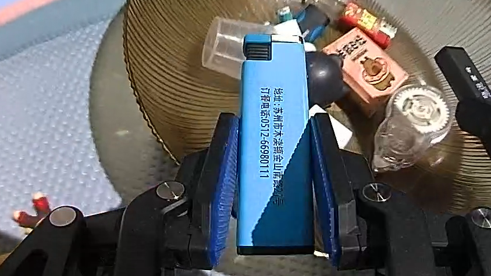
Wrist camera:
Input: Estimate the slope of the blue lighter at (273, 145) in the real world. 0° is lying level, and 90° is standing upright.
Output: 0°
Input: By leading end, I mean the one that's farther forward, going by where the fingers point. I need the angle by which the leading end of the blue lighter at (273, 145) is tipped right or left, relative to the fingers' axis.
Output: 0°
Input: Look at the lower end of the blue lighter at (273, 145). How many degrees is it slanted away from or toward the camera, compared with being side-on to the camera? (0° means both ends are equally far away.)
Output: 24° toward the camera
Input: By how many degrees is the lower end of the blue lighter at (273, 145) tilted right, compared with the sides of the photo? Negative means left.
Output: 1
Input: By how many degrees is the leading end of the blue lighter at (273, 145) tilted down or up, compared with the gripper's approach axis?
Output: 35° up
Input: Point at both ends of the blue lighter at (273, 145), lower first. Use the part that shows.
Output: (275, 254) and (272, 34)
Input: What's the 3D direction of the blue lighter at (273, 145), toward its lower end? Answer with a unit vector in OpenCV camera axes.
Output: x=-0.03, y=0.92, z=-0.39
